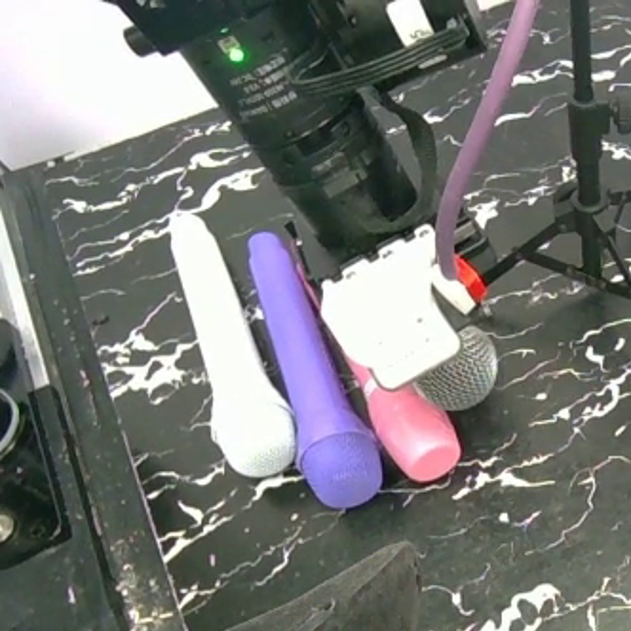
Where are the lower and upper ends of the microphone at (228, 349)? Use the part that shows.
(271, 475) and (182, 212)
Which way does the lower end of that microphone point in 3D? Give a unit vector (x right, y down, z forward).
(0.25, 0.63, -0.74)
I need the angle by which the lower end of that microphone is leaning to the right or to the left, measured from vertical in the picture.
Right by 19 deg.
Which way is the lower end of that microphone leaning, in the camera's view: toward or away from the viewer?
Toward.
